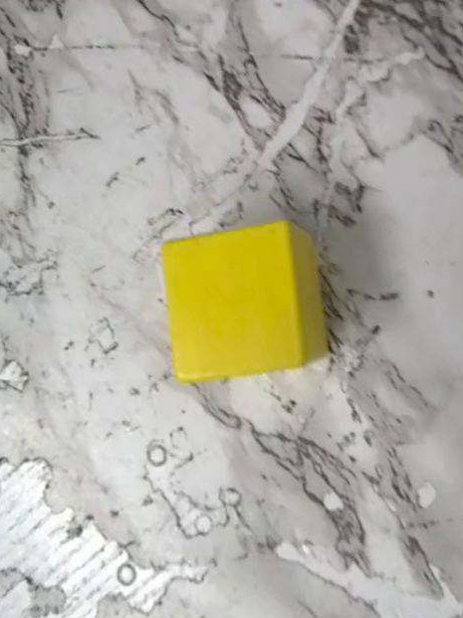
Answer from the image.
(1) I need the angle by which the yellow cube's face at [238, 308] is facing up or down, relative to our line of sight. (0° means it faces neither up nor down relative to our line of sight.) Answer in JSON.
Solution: {"direction": "down", "degrees": 2}
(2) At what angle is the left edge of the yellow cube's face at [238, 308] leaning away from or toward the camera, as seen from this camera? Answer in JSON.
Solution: {"direction": "away", "degrees": 18}
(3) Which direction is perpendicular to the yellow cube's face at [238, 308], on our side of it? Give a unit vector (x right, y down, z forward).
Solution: [-0.31, 0.03, -0.95]
